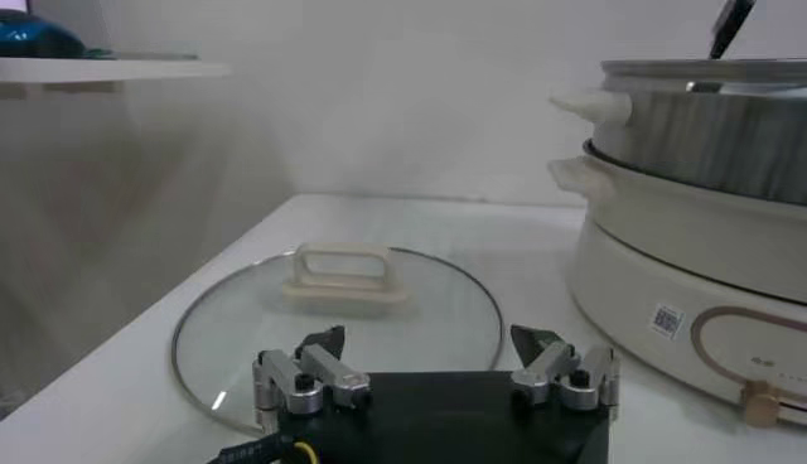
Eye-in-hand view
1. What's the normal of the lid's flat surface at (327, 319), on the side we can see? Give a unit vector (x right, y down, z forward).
x=0.02, y=-0.92, z=-0.39
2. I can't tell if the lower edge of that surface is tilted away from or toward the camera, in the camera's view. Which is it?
Toward.
